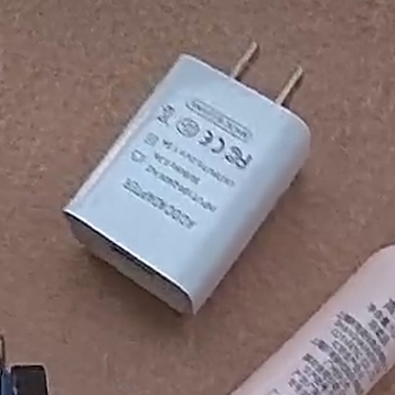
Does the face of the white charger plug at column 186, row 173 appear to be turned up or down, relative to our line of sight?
Up
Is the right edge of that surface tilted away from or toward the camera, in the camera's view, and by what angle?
3° toward
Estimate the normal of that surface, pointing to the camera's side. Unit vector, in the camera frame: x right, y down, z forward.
x=-0.03, y=-0.38, z=-0.92
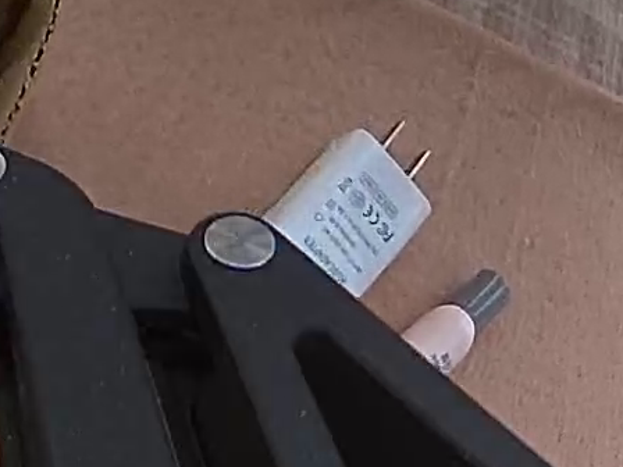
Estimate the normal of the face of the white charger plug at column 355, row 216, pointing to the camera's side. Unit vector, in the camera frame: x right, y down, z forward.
x=0.44, y=-0.10, z=-0.89
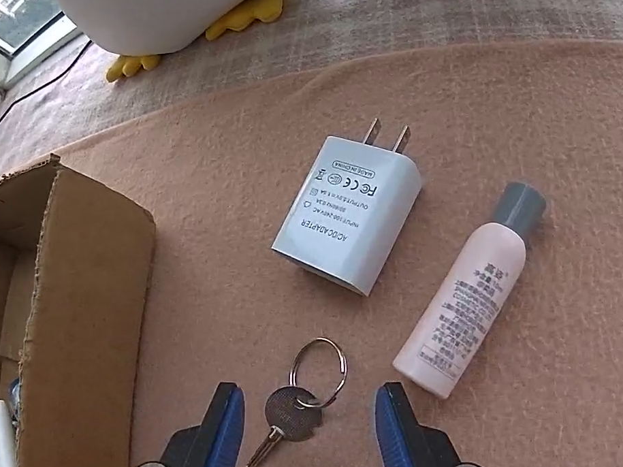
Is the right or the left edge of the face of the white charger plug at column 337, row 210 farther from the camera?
Left
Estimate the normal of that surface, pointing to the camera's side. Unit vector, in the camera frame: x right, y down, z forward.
x=-0.41, y=-0.34, z=-0.85
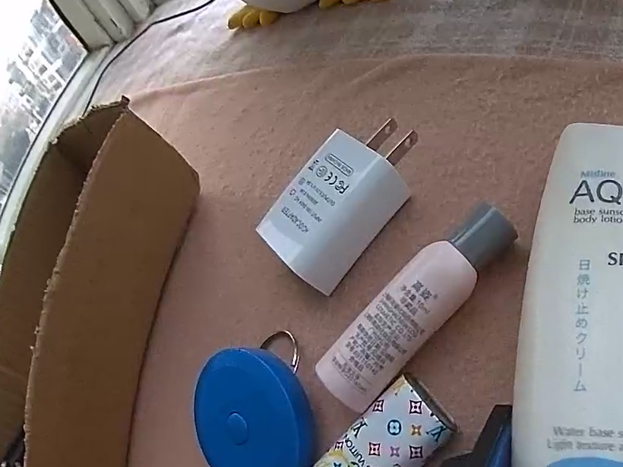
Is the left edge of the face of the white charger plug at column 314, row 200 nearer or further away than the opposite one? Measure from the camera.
Further away
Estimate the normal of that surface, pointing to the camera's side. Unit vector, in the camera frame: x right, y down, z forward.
x=-0.55, y=-0.43, z=-0.71
